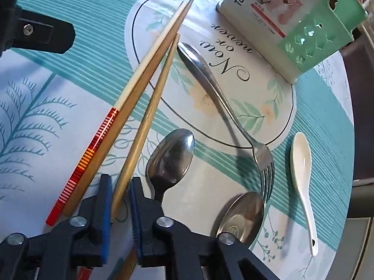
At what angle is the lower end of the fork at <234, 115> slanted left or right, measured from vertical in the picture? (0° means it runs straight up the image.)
34° right
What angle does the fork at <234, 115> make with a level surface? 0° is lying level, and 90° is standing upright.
6°
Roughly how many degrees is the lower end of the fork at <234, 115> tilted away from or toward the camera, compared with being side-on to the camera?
1° toward the camera
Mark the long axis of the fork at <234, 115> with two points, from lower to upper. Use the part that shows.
<279, 194> and <177, 44>
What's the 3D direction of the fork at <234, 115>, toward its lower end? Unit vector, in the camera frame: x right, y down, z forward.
x=0.56, y=0.83, z=-0.05
